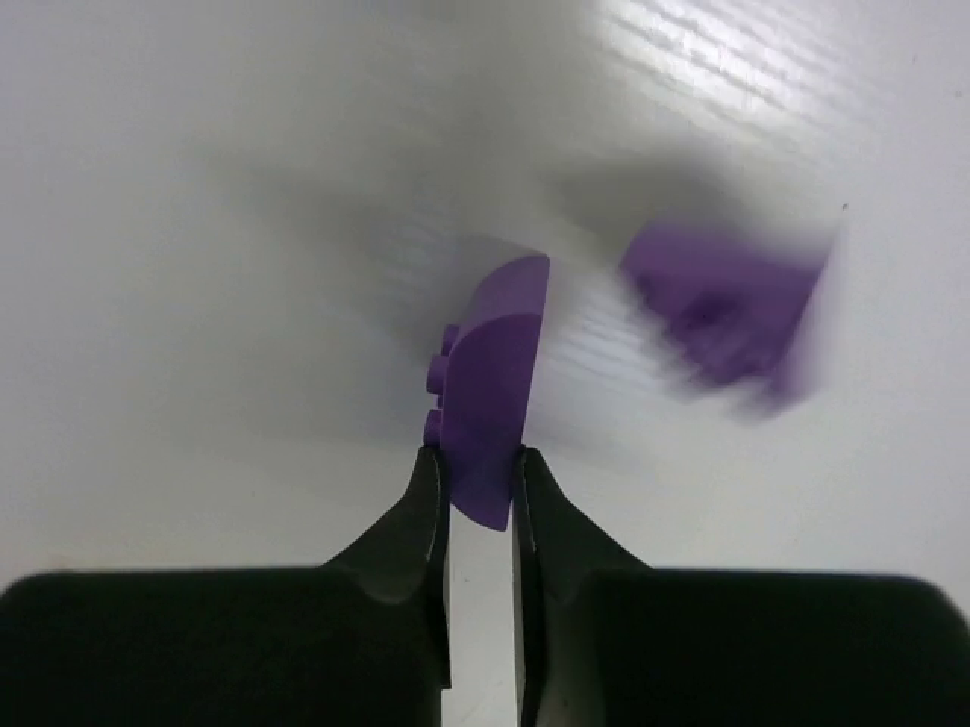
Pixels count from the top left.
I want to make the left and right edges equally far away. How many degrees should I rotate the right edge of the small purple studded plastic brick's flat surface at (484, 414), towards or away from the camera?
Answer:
turn it away from the camera by 4 degrees
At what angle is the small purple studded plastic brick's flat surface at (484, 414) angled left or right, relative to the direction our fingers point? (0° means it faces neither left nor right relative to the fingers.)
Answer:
left by 4 degrees
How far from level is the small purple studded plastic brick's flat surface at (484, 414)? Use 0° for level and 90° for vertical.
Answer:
6 degrees
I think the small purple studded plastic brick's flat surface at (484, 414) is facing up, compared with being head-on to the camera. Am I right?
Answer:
no
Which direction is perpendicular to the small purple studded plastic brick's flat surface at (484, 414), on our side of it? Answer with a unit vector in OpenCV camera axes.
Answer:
(-0.06, 0.46, -0.89)
